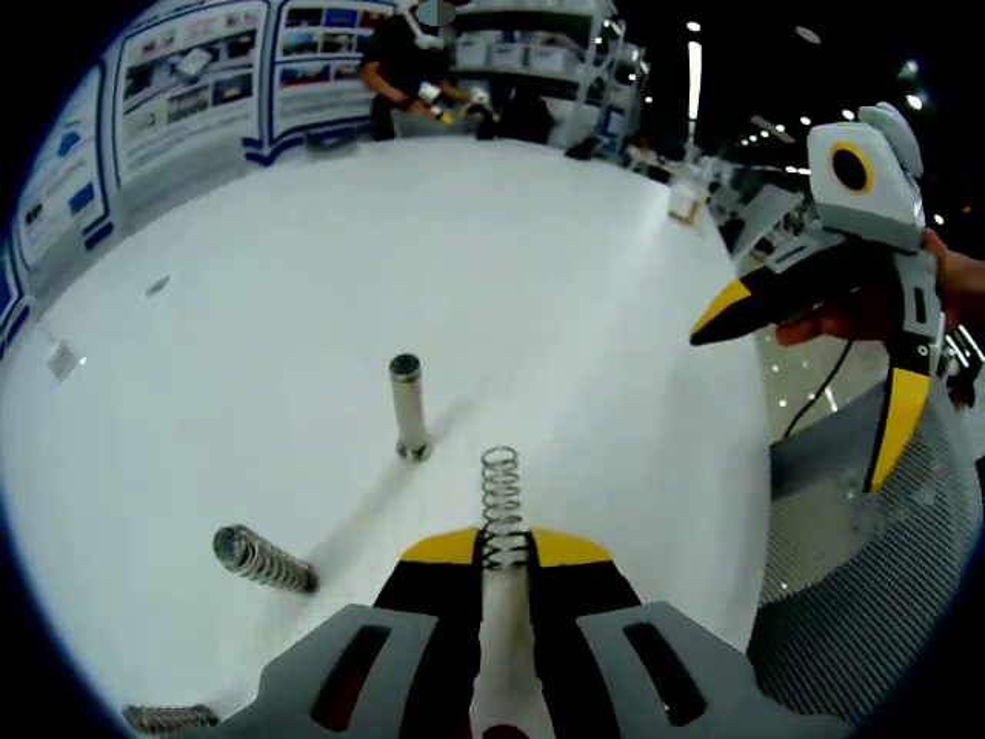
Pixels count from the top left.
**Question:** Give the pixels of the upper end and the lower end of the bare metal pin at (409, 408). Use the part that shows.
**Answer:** (405, 354) and (414, 461)

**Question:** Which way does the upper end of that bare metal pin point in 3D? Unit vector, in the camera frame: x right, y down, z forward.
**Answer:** (0.15, -0.68, -0.72)

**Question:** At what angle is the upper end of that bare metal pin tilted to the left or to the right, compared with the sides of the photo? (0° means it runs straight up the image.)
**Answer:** Left by 5 deg

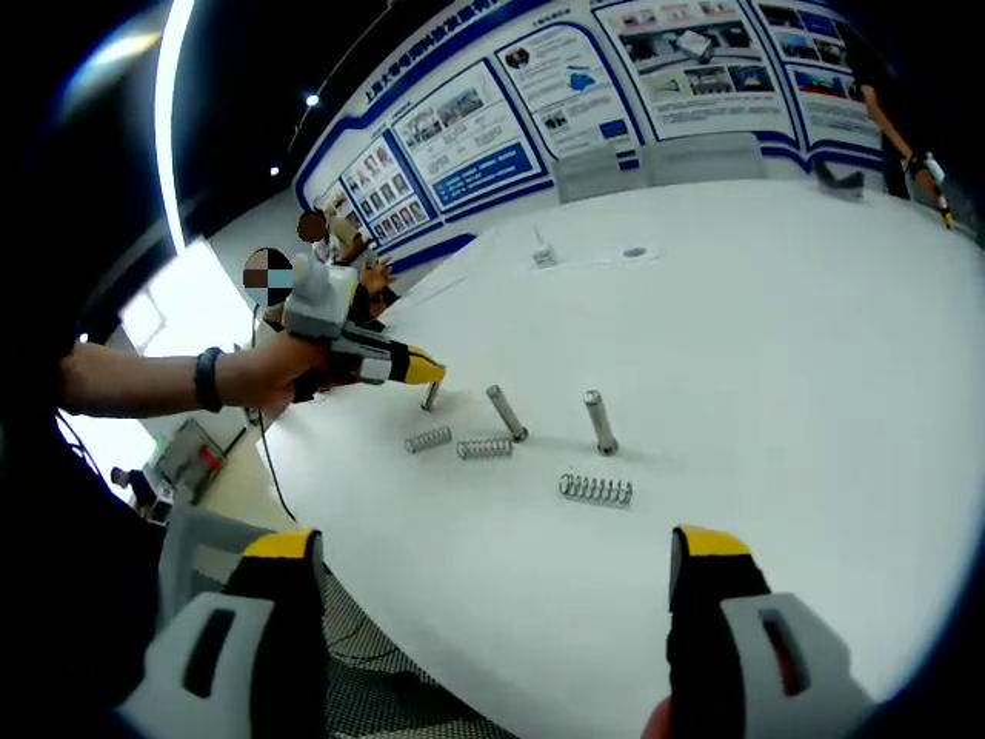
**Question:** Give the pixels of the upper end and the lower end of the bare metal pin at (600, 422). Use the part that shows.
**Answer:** (589, 390) and (610, 455)

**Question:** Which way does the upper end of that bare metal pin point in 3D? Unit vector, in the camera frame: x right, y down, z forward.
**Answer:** (-0.43, -0.75, -0.51)

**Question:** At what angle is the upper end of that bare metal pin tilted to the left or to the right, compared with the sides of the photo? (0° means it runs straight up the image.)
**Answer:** Left by 18 deg

